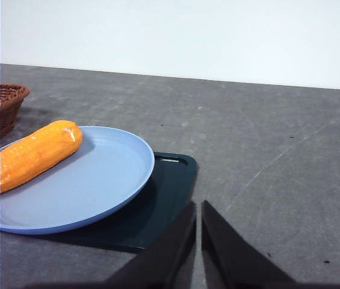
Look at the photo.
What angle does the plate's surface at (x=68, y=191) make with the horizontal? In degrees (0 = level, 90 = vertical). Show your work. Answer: Normal (right, down, forward): (-0.01, -0.86, -0.52)
Up: (-0.02, -0.86, -0.51)
Result: 0°
